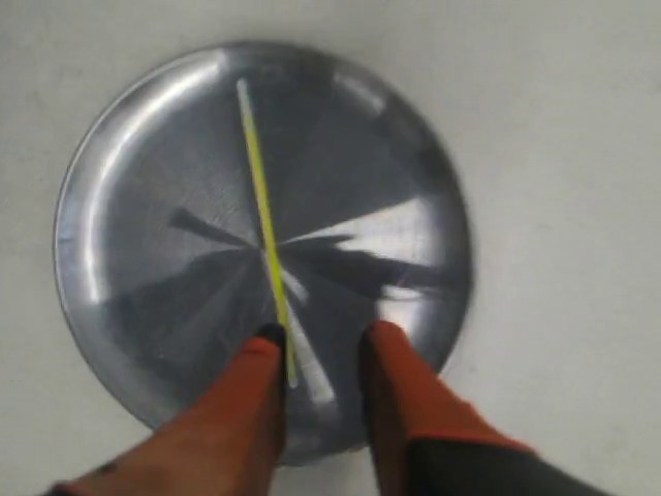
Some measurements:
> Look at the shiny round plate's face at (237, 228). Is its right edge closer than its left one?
Yes
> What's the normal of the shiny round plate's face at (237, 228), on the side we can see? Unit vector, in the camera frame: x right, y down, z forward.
[-0.11, 0.03, -0.99]
